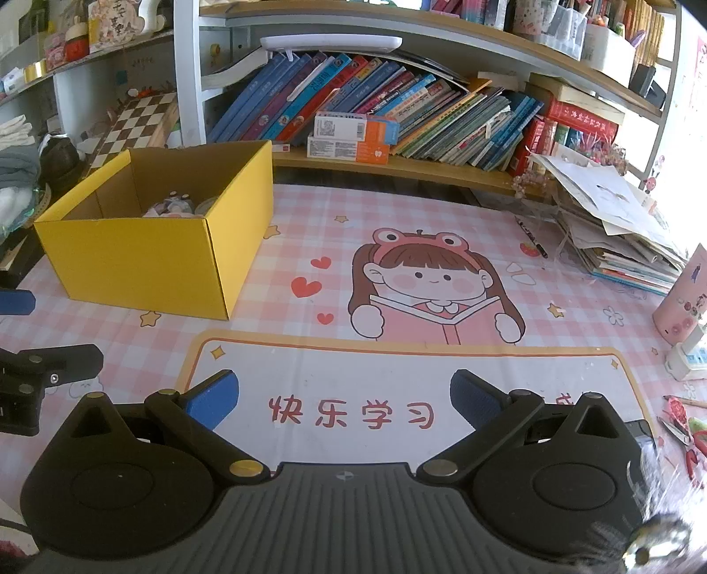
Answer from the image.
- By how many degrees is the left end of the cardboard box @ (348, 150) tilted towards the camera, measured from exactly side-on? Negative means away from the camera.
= 0
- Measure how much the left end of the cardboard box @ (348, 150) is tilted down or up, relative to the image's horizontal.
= Up by 5°
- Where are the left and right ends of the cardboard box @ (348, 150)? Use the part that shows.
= (307, 147) and (388, 155)
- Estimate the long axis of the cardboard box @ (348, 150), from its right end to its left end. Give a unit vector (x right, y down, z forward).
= (-0.99, -0.09, -0.05)
